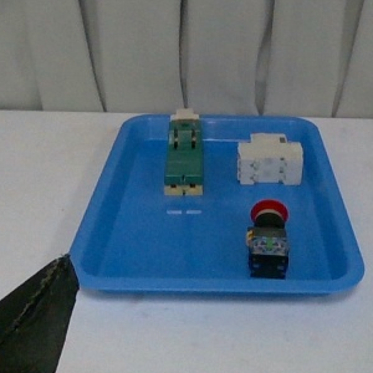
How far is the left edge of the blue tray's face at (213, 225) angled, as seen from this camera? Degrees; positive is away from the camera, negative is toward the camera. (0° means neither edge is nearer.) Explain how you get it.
Normal (right, down, forward): [-0.04, -0.82, -0.58]
Result: 1
